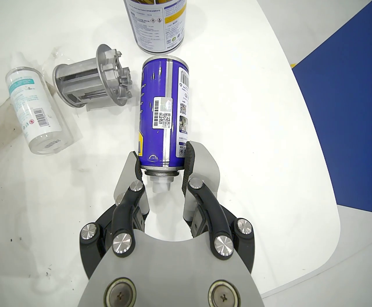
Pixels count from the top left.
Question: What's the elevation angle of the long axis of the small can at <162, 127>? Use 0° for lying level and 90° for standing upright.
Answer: 6 deg

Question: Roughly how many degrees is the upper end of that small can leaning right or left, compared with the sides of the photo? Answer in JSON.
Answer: {"direction": "right", "degrees": 1}

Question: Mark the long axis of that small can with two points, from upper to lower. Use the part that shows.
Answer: <164, 55> and <160, 192>

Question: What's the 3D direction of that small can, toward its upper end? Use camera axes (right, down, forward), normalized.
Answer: (0.03, -1.00, -0.04)

